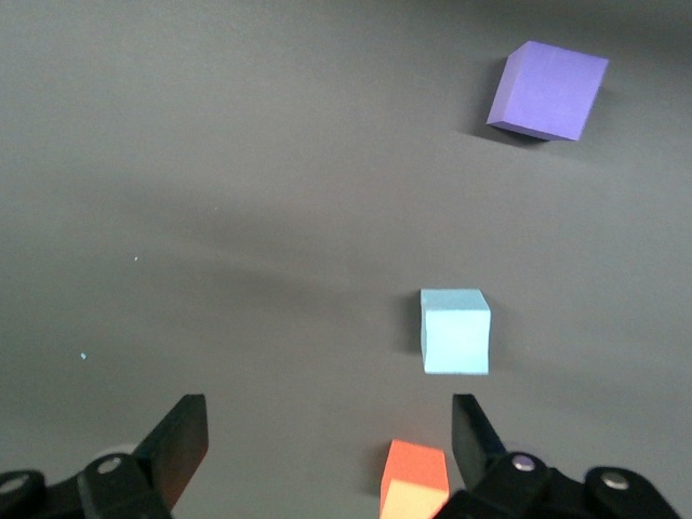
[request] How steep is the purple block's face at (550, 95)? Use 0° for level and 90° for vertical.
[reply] 1°
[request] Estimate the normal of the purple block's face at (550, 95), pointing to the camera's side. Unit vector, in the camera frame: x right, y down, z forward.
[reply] x=-0.14, y=0.25, z=-0.96
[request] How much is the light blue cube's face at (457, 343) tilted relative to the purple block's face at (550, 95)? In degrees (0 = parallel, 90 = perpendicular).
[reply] 3°
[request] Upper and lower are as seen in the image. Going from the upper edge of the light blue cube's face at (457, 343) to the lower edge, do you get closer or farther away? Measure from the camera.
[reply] farther away
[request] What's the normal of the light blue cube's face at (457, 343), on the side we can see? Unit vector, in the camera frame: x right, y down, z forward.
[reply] x=-0.11, y=0.23, z=-0.97
